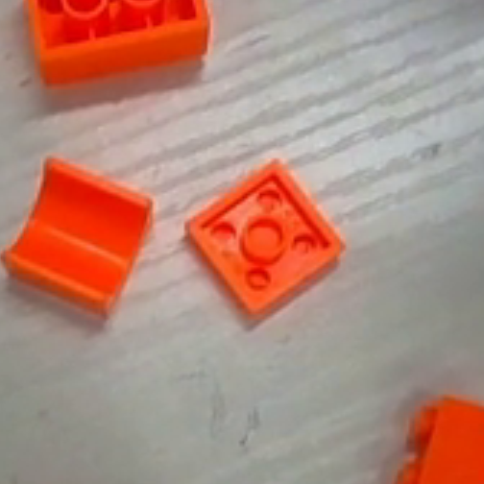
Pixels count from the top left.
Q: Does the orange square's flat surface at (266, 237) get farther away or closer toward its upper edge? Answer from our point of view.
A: Farther away.
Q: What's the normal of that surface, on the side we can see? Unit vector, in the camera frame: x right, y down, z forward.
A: x=0.03, y=-0.27, z=-0.96
